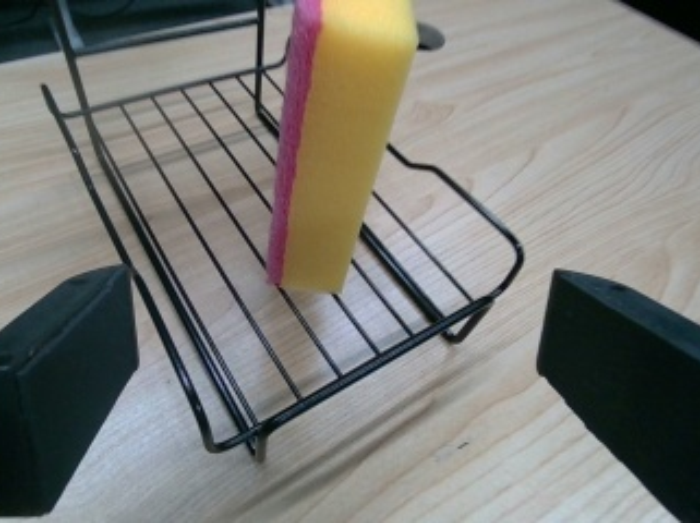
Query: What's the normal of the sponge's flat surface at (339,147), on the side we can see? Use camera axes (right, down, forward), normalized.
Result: [0.04, 0.78, -0.63]
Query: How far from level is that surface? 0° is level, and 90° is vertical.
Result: 88°
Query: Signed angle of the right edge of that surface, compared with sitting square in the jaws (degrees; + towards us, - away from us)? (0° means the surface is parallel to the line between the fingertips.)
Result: 2
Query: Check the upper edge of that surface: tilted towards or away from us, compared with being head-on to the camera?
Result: towards
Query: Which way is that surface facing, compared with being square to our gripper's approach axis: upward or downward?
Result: down
